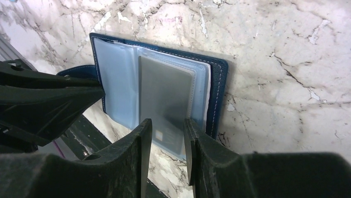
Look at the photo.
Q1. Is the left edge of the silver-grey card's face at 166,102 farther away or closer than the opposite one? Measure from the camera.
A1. farther away

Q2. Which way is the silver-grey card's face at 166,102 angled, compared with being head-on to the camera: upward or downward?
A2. downward

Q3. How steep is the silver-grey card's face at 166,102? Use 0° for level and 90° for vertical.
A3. 1 degree

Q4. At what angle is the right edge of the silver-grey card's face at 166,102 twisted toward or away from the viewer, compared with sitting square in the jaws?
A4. toward the viewer by 38 degrees

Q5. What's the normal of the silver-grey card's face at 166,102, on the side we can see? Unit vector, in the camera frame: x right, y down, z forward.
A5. [-0.61, 0.31, -0.73]

